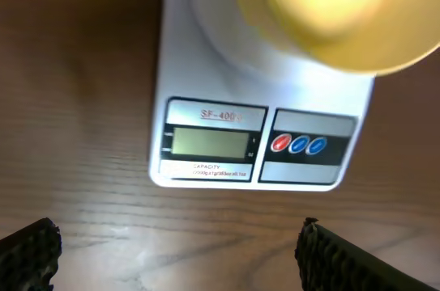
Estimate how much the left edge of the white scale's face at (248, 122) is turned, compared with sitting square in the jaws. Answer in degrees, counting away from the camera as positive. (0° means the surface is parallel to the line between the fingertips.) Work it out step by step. Normal (right, down, forward): x=0.32, y=0.32, z=-0.89
Line between the fingertips: x=0.99, y=0.01, z=0.14
Result: -11
